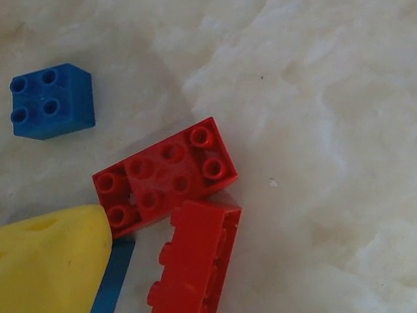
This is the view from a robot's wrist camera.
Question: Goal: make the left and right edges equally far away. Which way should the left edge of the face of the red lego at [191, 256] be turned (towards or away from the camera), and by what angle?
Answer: turn it 18 deg towards the camera

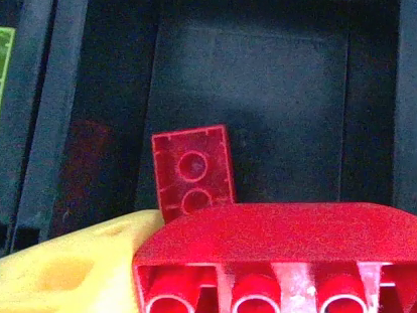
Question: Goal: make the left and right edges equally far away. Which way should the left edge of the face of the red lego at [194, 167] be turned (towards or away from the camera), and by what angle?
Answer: turn it 13 deg towards the camera

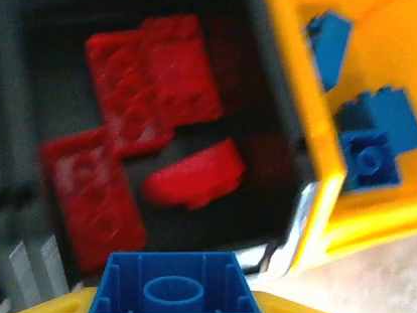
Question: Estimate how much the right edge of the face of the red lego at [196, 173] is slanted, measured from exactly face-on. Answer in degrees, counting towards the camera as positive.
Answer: -16

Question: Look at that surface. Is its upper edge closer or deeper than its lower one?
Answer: deeper

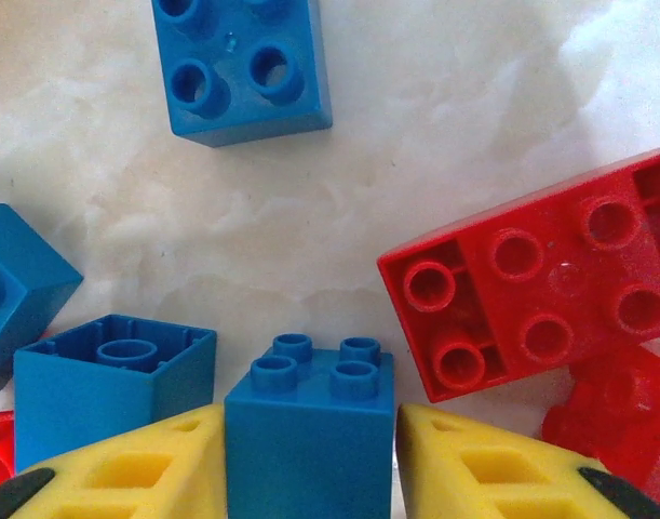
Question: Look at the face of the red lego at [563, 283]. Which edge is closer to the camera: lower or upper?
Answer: upper

